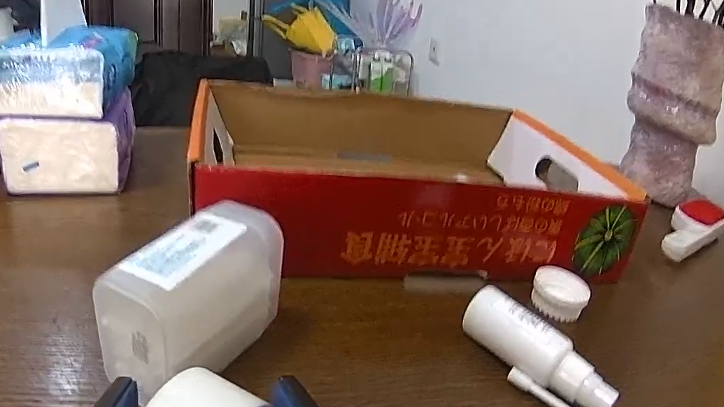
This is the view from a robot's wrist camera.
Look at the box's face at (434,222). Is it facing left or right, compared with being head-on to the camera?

Right.

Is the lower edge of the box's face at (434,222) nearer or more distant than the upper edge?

More distant.

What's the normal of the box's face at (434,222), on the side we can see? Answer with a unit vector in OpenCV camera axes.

x=0.23, y=0.47, z=-0.85

